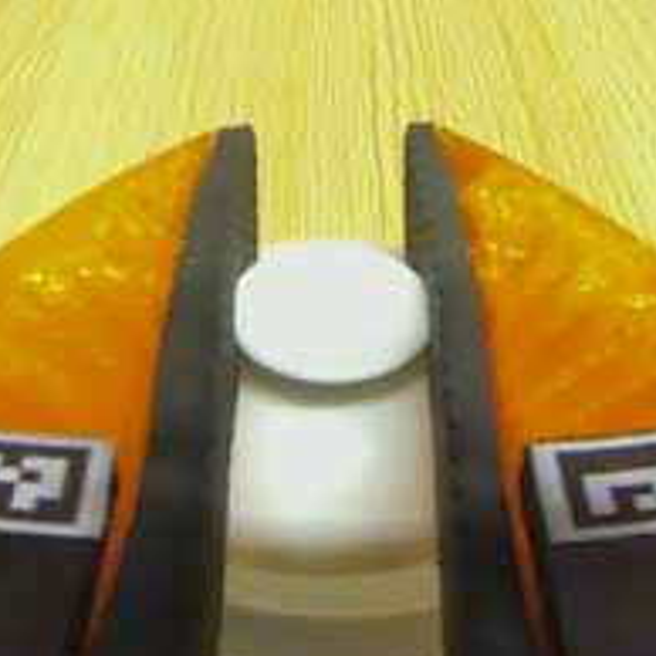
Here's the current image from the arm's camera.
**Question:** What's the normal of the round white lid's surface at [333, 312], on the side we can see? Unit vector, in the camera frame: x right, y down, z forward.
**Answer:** (0.01, -0.56, -0.83)

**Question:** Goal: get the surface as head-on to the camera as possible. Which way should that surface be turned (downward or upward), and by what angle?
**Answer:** turn it 35 degrees down

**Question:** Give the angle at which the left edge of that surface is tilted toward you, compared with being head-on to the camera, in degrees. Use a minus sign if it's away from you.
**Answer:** 1

